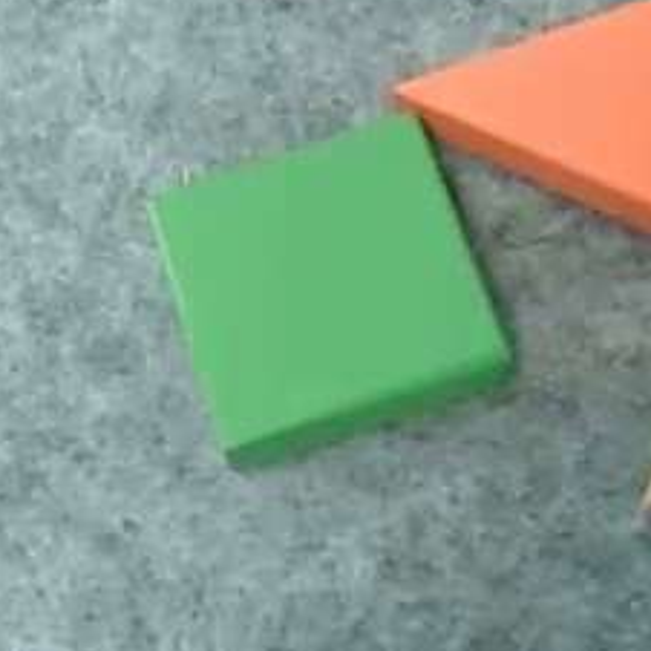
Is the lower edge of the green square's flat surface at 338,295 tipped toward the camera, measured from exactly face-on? yep
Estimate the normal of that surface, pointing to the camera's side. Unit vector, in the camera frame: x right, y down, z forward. (-0.04, -0.38, -0.93)
